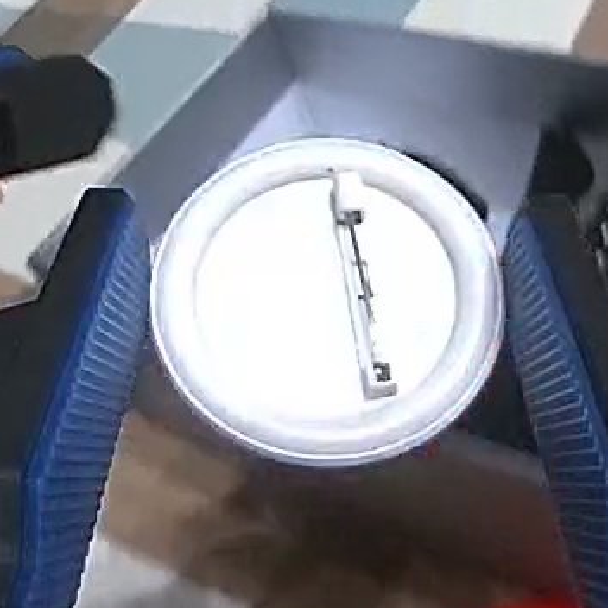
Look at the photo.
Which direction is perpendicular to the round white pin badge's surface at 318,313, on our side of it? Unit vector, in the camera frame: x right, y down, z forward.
[-0.02, -0.39, -0.92]
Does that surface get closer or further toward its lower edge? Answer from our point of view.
closer
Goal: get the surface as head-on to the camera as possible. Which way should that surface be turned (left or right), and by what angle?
turn it right by 1°
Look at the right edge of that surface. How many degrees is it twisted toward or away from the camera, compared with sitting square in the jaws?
0°
